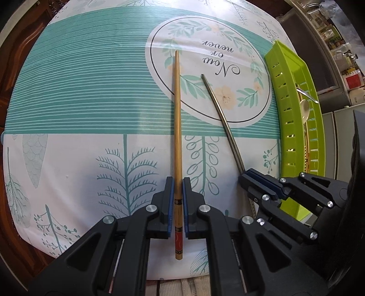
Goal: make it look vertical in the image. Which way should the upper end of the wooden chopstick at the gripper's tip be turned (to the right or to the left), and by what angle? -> Turn it to the right by 1 degree
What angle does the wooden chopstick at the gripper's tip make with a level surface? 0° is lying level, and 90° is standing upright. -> 4 degrees
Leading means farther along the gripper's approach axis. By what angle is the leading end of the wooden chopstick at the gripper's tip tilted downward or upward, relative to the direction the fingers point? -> Upward by 66 degrees
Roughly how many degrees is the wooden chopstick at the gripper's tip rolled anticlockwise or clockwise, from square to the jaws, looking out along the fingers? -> Anticlockwise by 1 degree
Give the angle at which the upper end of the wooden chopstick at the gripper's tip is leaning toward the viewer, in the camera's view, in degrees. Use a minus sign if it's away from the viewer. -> -6
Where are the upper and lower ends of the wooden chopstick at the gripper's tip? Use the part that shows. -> [177, 50] and [179, 259]
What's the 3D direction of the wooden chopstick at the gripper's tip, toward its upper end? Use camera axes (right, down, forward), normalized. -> x=-0.02, y=-0.99, z=0.11
